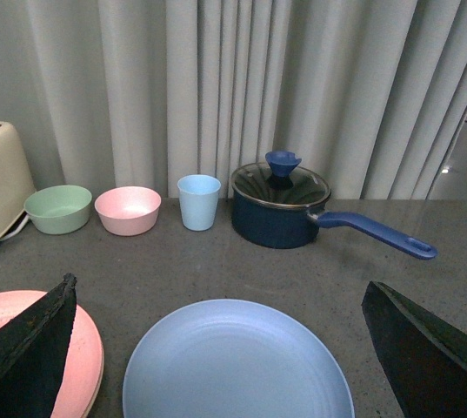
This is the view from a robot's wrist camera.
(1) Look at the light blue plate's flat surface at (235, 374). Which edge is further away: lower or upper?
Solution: The upper edge.
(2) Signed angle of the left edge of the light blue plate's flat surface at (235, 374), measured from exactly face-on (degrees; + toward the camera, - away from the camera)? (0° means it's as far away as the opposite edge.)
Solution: 7
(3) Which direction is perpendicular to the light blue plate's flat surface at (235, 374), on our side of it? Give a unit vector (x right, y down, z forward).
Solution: [0.08, -0.84, -0.54]
